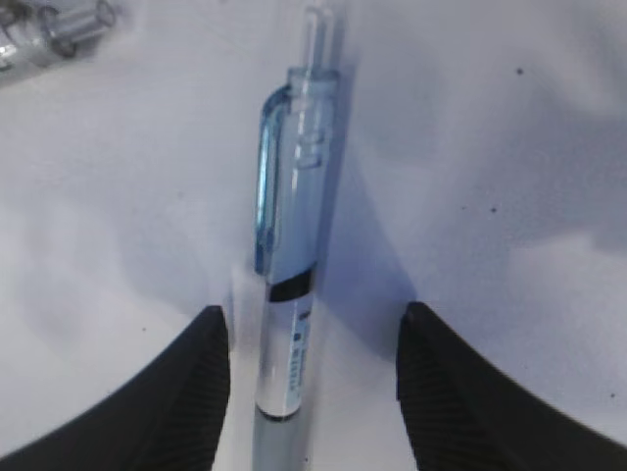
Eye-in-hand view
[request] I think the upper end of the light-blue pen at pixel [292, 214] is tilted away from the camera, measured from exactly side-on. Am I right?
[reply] no
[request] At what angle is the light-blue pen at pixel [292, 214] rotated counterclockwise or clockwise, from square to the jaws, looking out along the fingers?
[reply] 5 deg clockwise
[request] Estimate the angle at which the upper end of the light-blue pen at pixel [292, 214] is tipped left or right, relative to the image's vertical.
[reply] 5 deg right
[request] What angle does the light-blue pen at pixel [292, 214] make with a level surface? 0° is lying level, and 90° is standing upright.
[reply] 5 deg
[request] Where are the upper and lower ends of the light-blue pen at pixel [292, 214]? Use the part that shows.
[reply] [310, 7] and [274, 420]
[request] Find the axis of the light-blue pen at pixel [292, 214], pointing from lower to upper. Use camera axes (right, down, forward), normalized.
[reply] [0.10, -0.95, -0.30]
